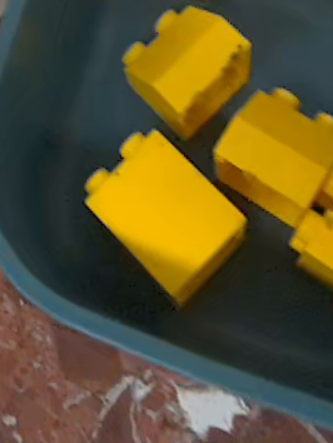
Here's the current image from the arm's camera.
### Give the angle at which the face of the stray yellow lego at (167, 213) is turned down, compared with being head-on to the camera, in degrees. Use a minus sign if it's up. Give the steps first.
Normal (right, down, forward): [-0.06, -0.19, -0.98]
Result: -11

